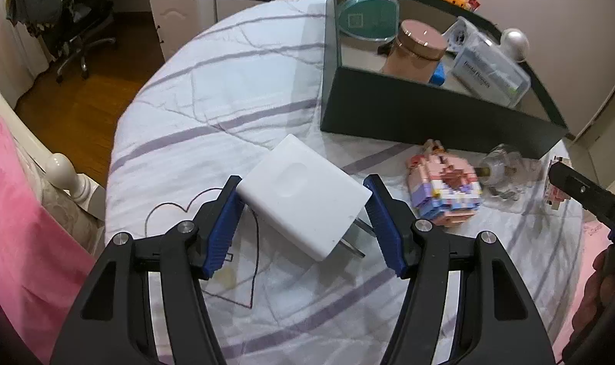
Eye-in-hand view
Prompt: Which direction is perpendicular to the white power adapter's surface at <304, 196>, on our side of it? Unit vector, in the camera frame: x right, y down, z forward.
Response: [0.09, -0.34, -0.94]

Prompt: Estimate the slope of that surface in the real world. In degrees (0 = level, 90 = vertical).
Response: 6 degrees

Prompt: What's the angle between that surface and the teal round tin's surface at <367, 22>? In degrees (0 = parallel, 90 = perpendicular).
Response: 79 degrees

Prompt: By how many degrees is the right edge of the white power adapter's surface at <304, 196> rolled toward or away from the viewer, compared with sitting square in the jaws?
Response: away by 3 degrees

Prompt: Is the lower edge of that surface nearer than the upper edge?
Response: yes

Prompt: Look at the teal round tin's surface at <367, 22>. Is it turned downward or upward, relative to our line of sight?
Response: down

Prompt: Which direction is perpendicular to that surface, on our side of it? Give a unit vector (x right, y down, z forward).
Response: [-0.09, 0.84, -0.53]

